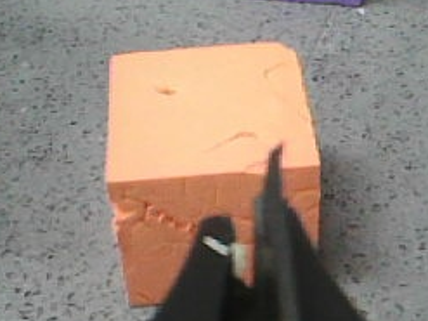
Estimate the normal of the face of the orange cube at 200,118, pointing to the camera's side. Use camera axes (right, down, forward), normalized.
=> x=-0.04, y=-0.69, z=-0.72
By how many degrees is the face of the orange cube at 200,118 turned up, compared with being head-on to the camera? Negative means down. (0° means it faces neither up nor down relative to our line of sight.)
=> 47
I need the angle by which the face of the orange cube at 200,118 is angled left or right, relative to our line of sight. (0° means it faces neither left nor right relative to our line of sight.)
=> Left by 4 deg.
